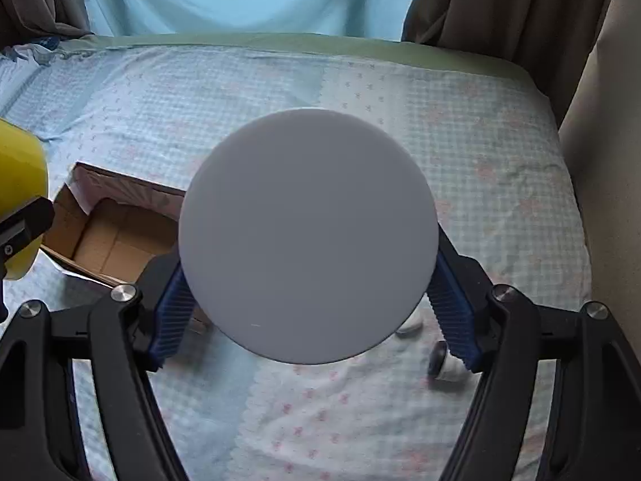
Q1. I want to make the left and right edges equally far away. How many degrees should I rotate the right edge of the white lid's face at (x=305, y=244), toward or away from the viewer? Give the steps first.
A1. Normal (right, down, forward): (-0.01, 0.02, -1.00)
Result: turn it away from the viewer by 3°

